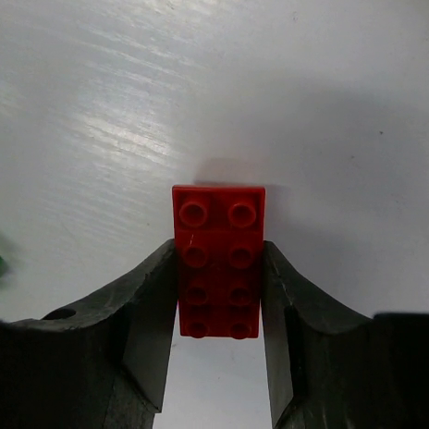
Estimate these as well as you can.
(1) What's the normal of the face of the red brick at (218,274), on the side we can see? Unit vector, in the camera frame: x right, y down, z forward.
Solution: x=-0.07, y=0.32, z=-0.95
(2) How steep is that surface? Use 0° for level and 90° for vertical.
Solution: 4°.
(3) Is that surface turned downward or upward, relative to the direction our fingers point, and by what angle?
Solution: 33° up.
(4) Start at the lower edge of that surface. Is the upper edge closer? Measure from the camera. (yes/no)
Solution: Yes.
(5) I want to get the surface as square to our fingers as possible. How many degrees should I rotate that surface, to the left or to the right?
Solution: Turn it 1° right.
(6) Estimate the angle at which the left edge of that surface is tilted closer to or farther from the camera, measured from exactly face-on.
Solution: 4° farther.
